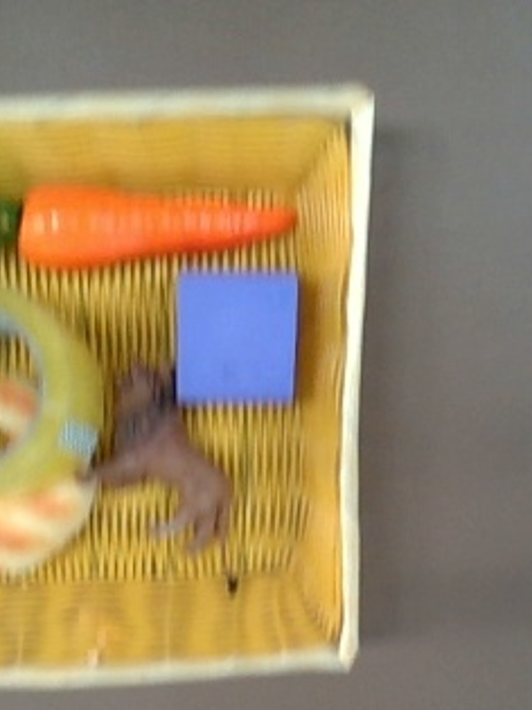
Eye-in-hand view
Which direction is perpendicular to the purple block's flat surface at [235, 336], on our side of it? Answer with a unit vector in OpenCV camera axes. [0.00, 0.08, -1.00]
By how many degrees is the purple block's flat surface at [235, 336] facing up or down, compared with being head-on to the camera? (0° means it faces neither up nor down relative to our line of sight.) 4° down
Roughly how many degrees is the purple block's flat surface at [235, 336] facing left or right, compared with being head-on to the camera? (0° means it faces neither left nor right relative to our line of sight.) 2° left
